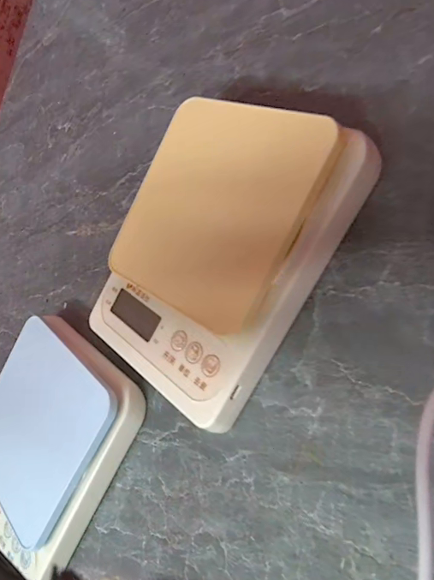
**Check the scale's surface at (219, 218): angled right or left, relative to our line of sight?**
Left.

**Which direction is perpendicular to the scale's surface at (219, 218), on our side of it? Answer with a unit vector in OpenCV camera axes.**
[-0.57, -0.28, -0.77]

